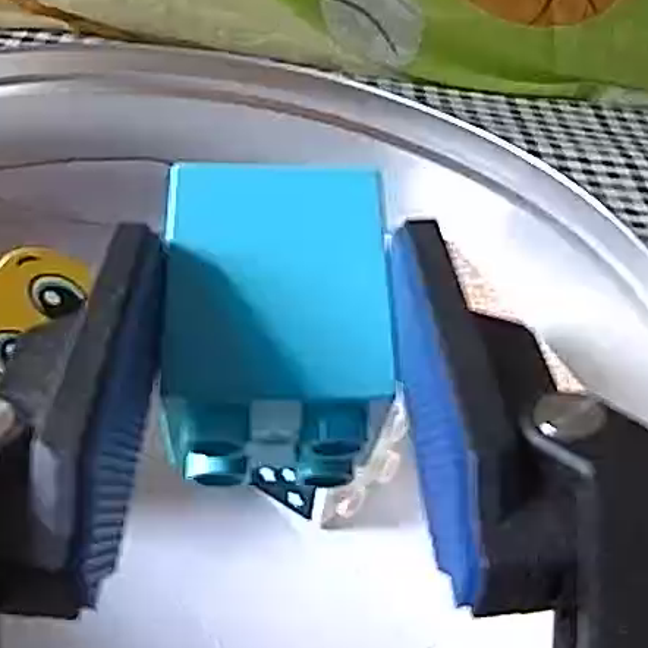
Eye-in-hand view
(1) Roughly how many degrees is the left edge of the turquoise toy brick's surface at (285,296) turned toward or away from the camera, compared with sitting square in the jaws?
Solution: 0°
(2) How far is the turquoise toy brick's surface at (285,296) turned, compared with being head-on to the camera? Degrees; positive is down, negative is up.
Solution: -21
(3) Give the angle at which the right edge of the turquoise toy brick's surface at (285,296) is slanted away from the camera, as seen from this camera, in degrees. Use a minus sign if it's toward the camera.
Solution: 1
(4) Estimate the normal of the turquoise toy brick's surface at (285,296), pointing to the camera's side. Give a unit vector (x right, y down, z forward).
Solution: x=0.06, y=-0.33, z=-0.94
